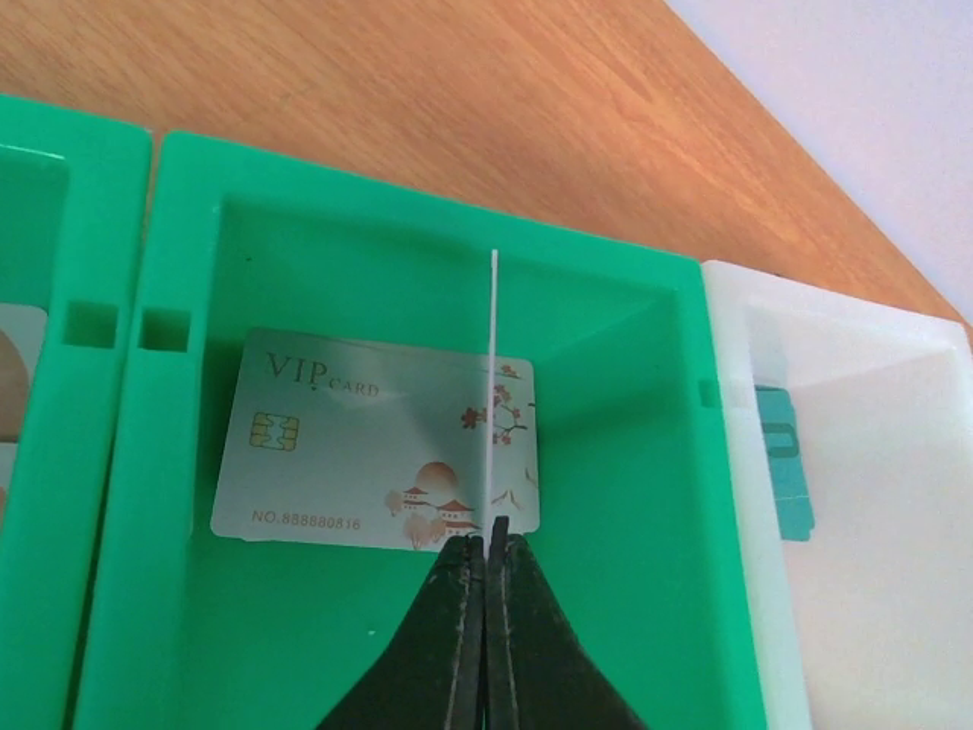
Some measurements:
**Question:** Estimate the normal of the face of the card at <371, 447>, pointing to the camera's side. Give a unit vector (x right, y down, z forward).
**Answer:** x=0.45, y=-0.23, z=-0.86

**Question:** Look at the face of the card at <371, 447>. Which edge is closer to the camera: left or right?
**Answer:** left

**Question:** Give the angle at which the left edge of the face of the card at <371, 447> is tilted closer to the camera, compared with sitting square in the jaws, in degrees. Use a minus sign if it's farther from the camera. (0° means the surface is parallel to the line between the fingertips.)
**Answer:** 27

